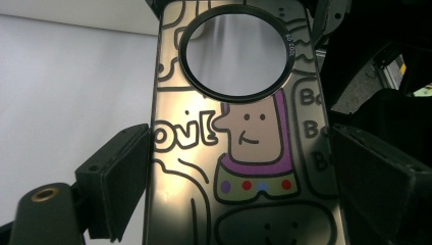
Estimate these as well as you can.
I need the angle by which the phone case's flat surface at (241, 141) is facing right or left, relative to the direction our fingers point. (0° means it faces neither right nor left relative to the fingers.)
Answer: right by 1 degree
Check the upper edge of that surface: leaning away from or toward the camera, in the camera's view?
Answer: away from the camera
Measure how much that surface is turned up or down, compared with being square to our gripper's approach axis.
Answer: up by 39 degrees
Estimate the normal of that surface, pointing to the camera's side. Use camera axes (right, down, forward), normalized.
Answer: [0.01, -0.36, -0.93]
